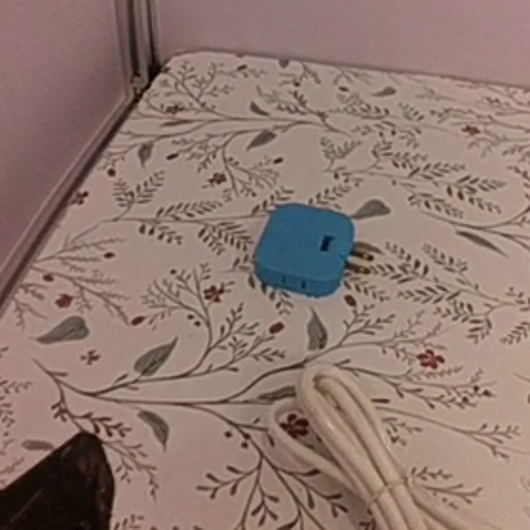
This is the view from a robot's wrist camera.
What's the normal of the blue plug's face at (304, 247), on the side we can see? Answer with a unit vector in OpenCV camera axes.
(0.02, -0.66, -0.75)
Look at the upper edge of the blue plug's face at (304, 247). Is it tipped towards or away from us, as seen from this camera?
away from us
